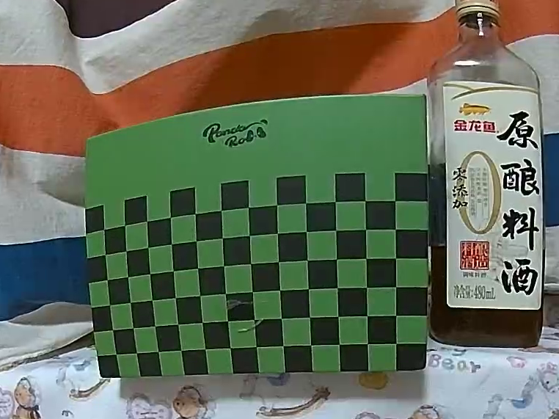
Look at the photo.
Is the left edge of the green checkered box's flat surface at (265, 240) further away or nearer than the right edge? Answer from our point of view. Further away
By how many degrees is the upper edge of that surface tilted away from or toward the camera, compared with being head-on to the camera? 0°
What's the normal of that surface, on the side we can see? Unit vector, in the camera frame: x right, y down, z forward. (-0.20, -0.08, -0.98)
